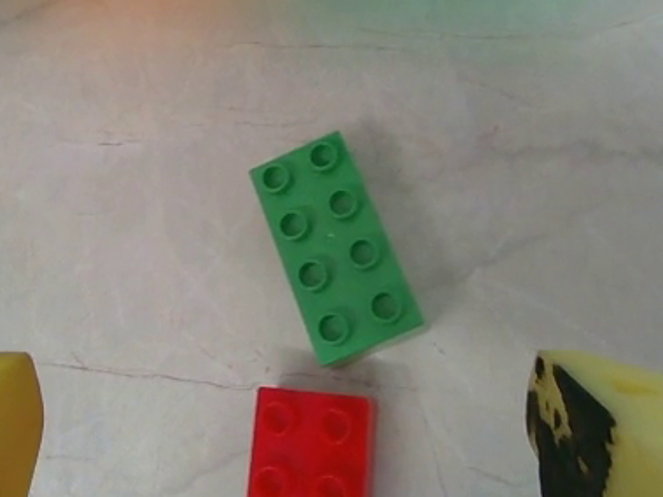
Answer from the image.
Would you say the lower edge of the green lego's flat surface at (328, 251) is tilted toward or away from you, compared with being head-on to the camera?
Toward
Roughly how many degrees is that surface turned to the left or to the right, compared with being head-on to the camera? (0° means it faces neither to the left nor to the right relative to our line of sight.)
13 degrees left
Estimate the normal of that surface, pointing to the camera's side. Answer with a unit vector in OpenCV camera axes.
[-0.22, -0.19, -0.96]
